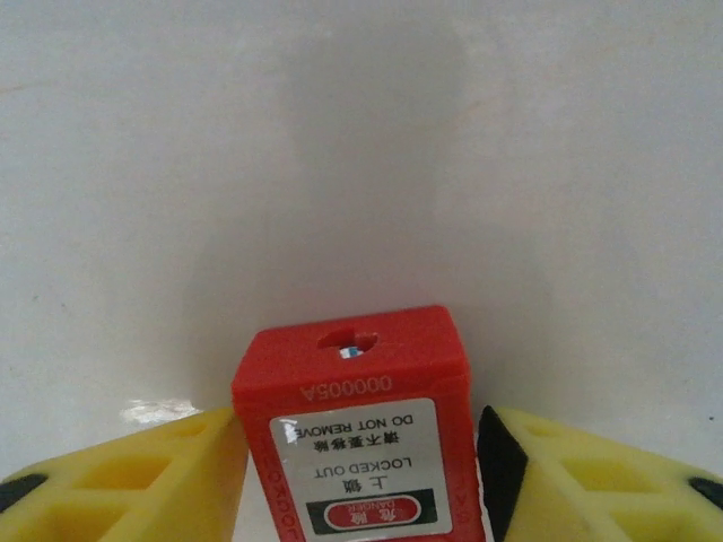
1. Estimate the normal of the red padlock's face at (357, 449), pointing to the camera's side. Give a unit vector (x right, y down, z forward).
(-0.01, 0.35, -0.94)
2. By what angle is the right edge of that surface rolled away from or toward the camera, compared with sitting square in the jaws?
0 deg
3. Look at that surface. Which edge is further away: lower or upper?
lower
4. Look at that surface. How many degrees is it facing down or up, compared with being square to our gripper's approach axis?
up by 6 deg
